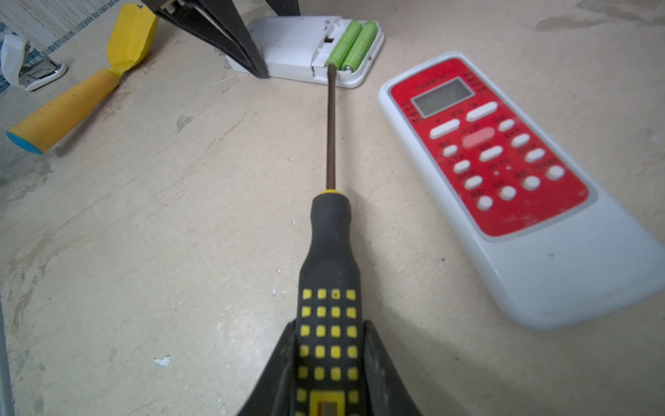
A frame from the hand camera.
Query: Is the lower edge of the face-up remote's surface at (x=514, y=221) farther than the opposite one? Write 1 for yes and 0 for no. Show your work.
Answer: Normal (right, down, forward): (-0.26, -0.40, -0.88)
Result: 0
